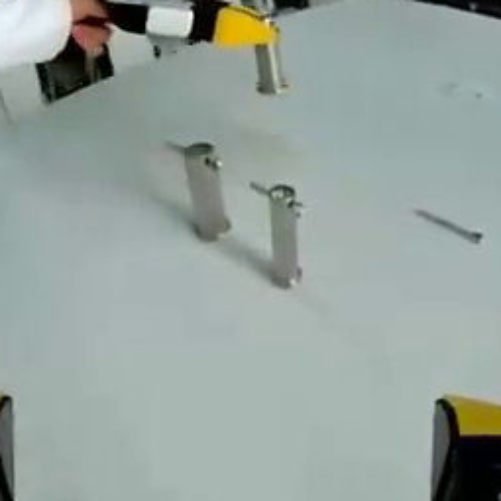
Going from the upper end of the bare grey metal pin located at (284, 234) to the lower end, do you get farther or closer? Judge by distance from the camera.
Farther
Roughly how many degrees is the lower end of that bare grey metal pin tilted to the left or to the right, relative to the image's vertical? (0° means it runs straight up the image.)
Right by 2°
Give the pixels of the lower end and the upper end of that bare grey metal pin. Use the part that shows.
(286, 287) and (282, 182)
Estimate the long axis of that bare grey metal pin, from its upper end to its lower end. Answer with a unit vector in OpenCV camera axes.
(0.08, 0.71, 0.70)
